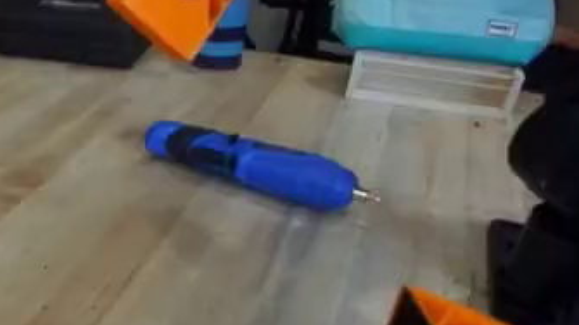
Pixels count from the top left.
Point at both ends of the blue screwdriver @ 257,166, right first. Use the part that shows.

377,200 and 146,133

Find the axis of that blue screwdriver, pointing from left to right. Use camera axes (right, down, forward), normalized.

(0.91, 0.28, -0.30)

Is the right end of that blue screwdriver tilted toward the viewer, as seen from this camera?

Yes.

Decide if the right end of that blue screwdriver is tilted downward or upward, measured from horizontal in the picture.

Downward.

